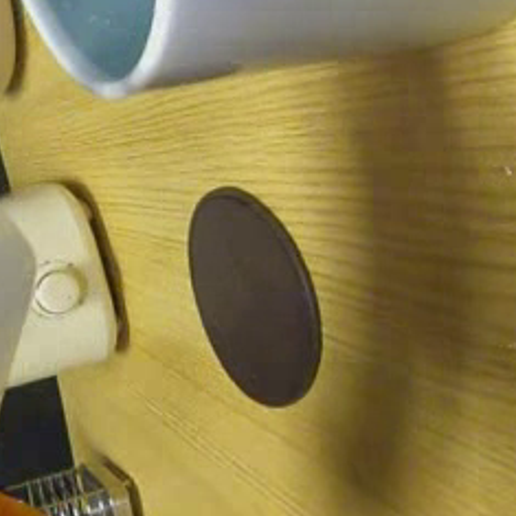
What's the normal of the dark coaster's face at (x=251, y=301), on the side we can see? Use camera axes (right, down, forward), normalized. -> [-0.83, 0.25, -0.50]
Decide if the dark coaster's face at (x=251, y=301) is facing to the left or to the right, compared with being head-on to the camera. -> left
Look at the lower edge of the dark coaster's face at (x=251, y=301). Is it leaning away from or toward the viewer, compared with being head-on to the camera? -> away
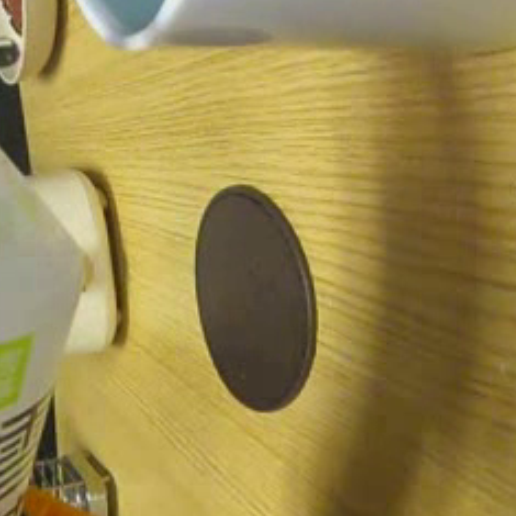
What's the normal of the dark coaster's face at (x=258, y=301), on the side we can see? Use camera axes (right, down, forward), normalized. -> [-0.86, 0.14, -0.49]
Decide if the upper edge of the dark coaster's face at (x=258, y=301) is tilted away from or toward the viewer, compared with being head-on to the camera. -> toward
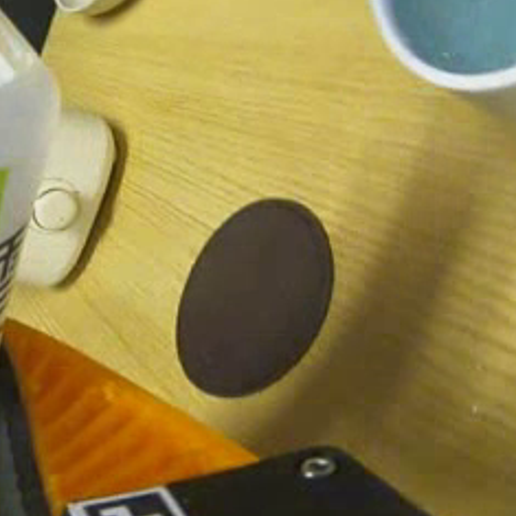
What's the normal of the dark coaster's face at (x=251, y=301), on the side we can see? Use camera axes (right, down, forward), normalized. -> [-0.72, -0.23, -0.65]
